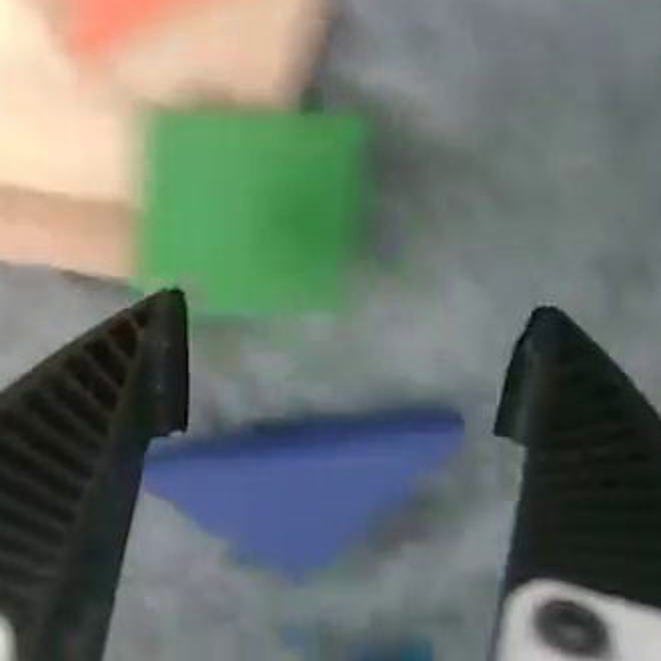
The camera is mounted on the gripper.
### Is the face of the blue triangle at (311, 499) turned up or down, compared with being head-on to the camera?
Down

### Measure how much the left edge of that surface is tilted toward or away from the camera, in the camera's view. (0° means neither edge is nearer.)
12 deg toward the camera

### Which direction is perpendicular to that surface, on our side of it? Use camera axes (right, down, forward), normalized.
x=0.16, y=0.62, z=-0.77

